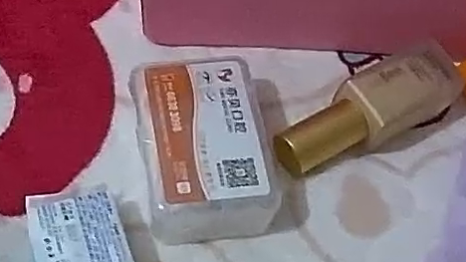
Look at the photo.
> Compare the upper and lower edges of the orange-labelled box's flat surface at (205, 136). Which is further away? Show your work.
Normal (right, down, forward): (0.08, -0.49, -0.87)
Result: The upper edge.
